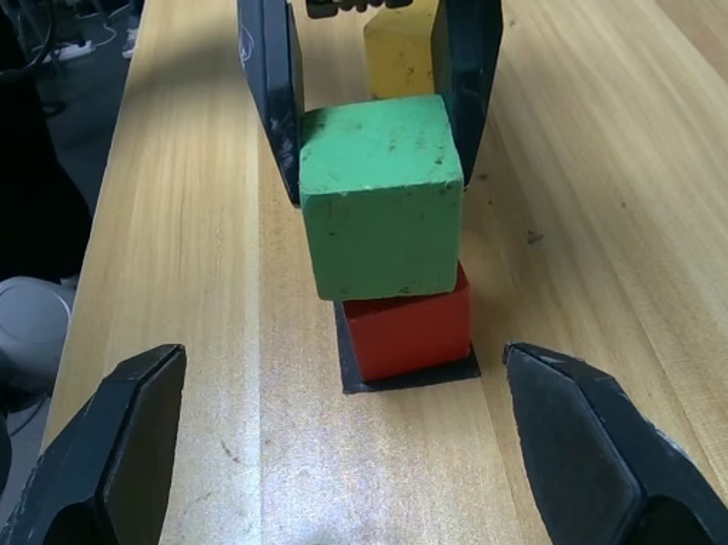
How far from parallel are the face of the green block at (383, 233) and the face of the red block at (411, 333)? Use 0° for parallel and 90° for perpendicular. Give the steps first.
Normal (right, down, forward): x=0.05, y=0.71, z=-0.70
Other normal: x=0.20, y=0.67, z=-0.71
Result: 9 degrees
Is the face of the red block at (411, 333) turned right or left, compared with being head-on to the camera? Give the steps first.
Normal (right, down, forward): x=0.20, y=0.67, z=-0.71
Result: right
